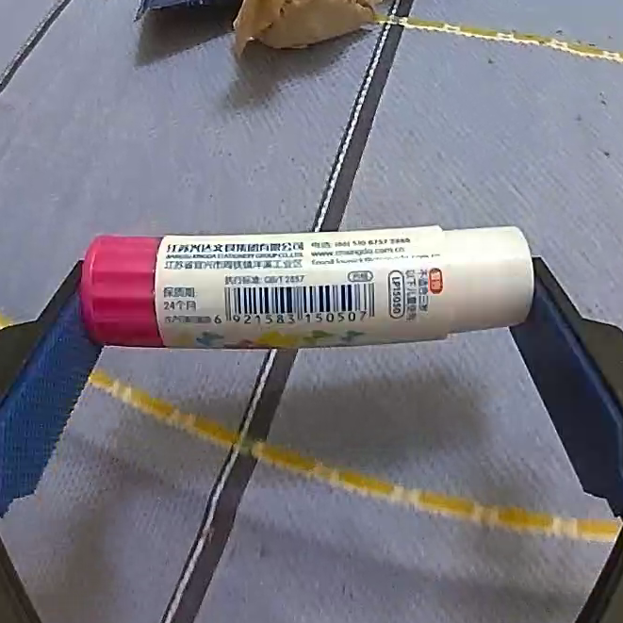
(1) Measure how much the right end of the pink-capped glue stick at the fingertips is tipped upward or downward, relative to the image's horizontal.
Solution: 2 degrees up
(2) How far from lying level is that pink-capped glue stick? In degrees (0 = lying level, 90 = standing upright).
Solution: 7 degrees
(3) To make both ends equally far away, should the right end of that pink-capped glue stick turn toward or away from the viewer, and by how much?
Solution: turn it 2 degrees away from the viewer
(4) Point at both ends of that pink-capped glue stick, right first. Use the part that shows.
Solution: (x=534, y=275) and (x=79, y=293)
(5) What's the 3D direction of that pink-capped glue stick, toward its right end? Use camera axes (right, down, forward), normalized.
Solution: [1.00, -0.04, -0.03]
